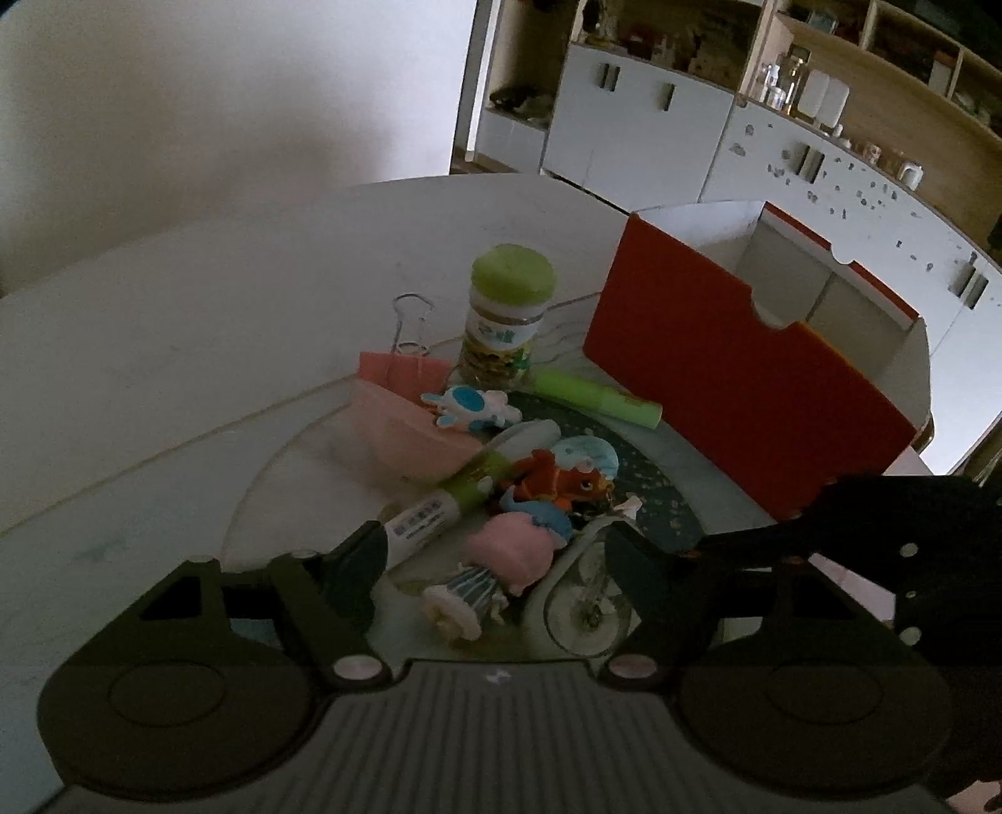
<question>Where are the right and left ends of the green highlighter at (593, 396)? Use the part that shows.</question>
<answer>(660, 419) and (525, 373)</answer>
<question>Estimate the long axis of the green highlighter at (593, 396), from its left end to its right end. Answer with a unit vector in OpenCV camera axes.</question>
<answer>[0.94, 0.32, -0.09]</answer>
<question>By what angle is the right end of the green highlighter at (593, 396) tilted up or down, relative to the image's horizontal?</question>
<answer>19° down</answer>
